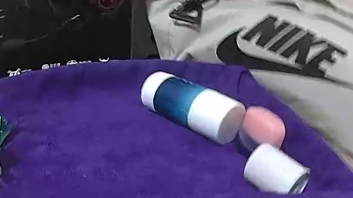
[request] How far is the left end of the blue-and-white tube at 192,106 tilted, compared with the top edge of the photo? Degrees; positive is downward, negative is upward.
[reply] -25
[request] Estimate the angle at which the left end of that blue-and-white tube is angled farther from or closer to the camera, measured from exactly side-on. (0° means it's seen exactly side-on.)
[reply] 33° farther
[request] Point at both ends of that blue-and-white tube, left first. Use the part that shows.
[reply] 143,85 and 239,130
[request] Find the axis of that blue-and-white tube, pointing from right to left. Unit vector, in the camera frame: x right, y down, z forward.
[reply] x=-0.73, y=-0.35, z=0.58
